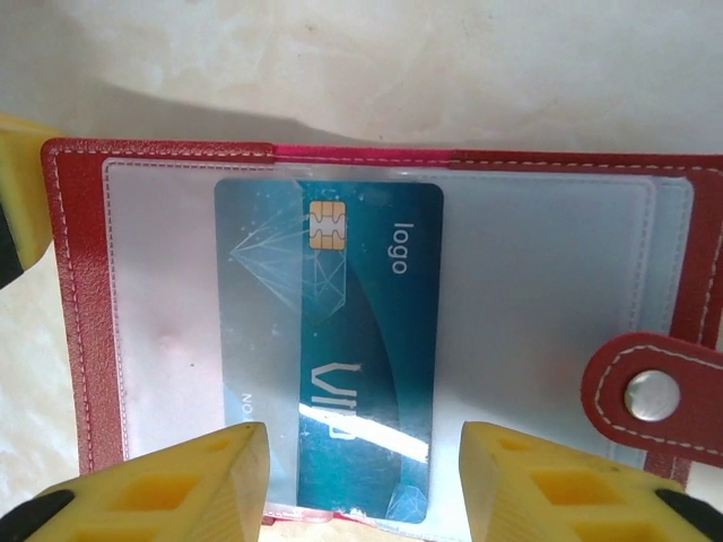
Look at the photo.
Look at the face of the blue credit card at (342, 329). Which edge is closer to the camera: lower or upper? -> the upper edge
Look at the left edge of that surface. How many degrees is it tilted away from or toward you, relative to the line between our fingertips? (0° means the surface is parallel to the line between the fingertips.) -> 11 degrees away from me
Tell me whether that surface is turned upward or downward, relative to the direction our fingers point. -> upward
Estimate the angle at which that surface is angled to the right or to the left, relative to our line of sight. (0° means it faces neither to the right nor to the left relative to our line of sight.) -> 14 degrees to the left
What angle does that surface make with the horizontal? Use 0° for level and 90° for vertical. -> 5 degrees
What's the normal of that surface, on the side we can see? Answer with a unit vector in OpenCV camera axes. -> [-0.18, 0.20, -0.96]
